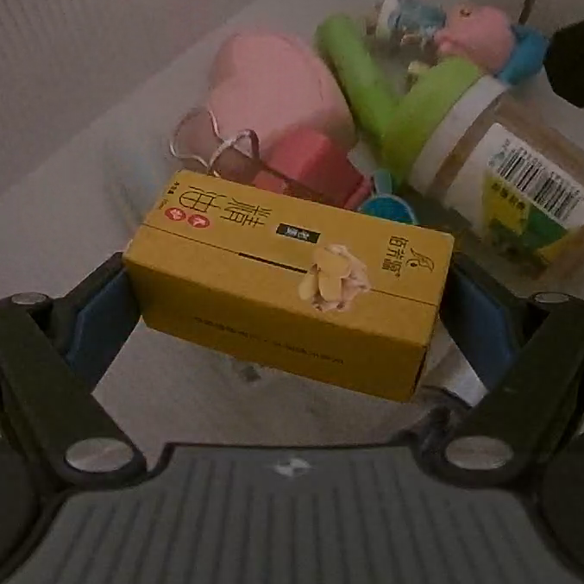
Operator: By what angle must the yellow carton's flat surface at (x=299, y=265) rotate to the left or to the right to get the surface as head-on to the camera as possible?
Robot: Turn it right by 2 deg.
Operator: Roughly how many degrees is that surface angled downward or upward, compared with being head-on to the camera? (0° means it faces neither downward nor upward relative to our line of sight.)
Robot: Up by 33 deg.
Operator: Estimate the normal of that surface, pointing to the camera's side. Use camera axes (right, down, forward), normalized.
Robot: [-0.04, -0.51, -0.86]
